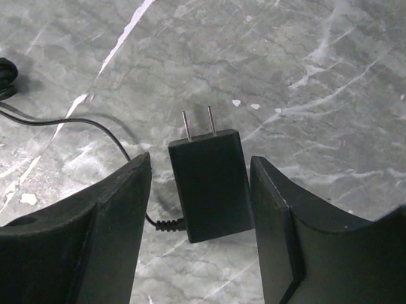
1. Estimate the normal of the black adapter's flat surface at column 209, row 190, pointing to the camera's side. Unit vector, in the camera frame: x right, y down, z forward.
(0.00, 0.21, -0.98)
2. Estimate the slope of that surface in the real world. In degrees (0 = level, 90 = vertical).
5°
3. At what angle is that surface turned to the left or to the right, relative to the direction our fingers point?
4° to the right
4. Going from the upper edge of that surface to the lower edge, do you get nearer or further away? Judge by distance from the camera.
Further away
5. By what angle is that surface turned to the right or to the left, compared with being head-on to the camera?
1° to the right
